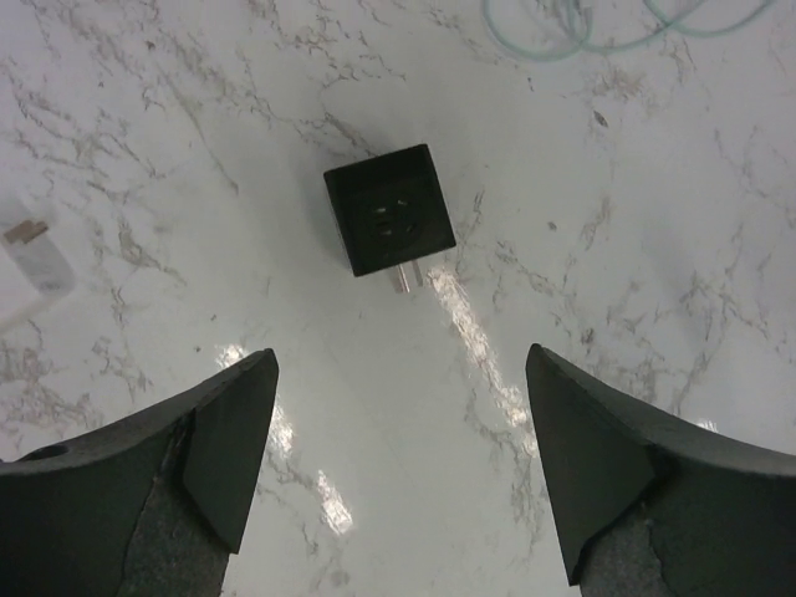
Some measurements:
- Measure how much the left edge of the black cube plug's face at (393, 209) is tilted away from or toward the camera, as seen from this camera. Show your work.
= Normal (right, down, forward): x=0.13, y=0.10, z=-0.99
Result: Toward by 7°
